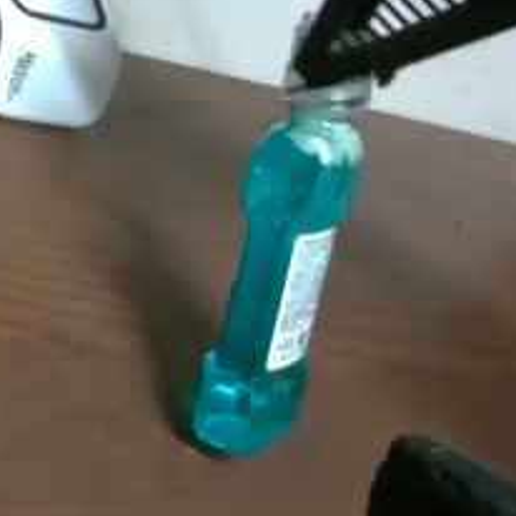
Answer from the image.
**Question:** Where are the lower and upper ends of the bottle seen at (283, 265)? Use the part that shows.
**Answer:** (235, 458) and (329, 71)

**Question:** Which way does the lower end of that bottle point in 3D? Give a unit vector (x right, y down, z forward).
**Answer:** [-0.22, 0.93, 0.28]

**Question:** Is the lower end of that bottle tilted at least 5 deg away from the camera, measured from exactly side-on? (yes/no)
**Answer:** Yes

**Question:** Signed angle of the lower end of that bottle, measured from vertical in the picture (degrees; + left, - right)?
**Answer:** 14

